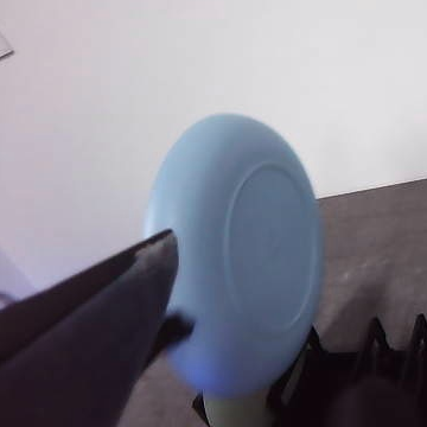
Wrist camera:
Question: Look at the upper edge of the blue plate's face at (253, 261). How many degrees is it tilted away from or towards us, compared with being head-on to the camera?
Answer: 4° away

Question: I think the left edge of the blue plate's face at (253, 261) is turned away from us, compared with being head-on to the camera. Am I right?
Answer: no

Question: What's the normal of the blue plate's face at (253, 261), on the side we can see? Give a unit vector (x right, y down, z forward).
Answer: (0.75, -0.08, -0.65)

